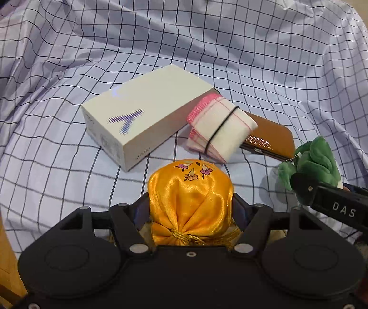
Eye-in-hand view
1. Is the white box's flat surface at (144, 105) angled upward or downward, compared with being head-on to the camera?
Upward.
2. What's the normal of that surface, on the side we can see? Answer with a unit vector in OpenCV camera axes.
[0.20, -0.57, -0.80]
